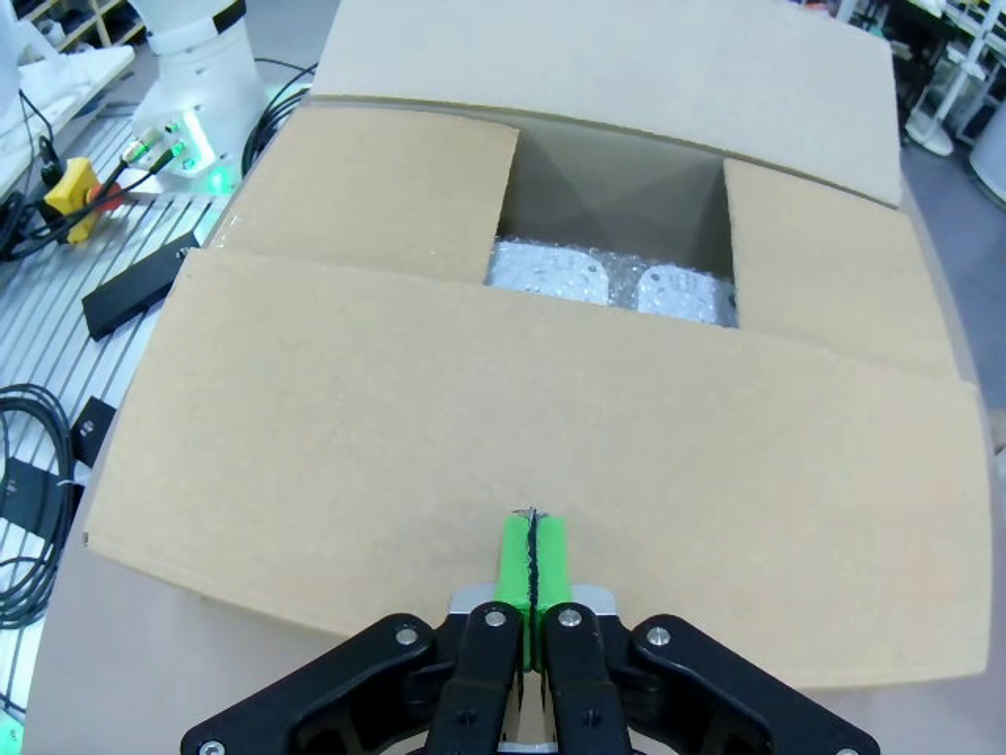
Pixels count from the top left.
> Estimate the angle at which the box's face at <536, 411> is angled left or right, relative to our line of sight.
Right by 5°.
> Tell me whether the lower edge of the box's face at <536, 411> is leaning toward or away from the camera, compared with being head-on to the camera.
Toward.
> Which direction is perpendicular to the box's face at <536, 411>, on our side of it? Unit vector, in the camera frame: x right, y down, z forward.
(0.03, -0.54, -0.84)
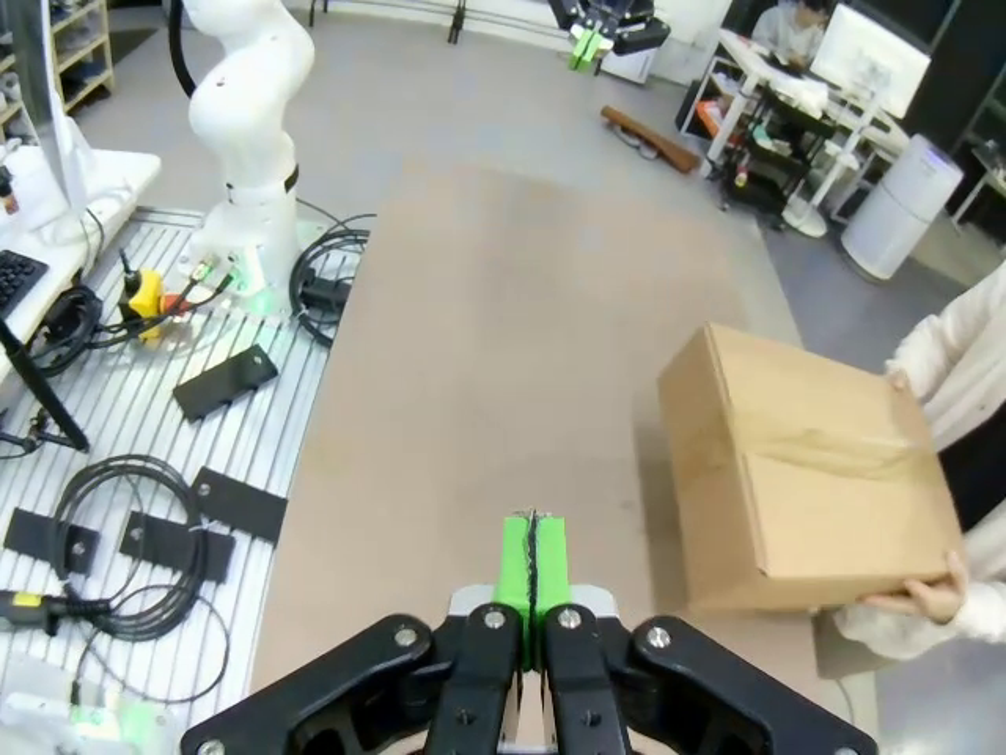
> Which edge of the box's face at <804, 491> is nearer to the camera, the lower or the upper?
Lower.
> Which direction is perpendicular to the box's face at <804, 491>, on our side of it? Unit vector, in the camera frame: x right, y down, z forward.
(0.29, -0.55, -0.78)
